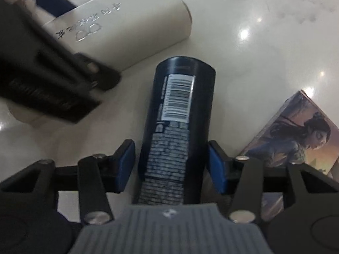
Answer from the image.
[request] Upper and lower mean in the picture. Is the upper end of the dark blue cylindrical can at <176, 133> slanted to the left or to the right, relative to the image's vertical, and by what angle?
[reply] Right by 8 degrees.
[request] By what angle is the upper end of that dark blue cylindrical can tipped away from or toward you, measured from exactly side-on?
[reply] Away by 17 degrees.
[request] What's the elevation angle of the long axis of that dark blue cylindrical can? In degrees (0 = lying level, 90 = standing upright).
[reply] 2 degrees.
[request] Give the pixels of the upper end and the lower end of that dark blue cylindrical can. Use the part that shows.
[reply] <186, 56> and <166, 208>
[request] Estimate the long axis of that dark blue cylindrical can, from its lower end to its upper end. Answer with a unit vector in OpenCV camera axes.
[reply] x=0.13, y=-0.95, z=0.28
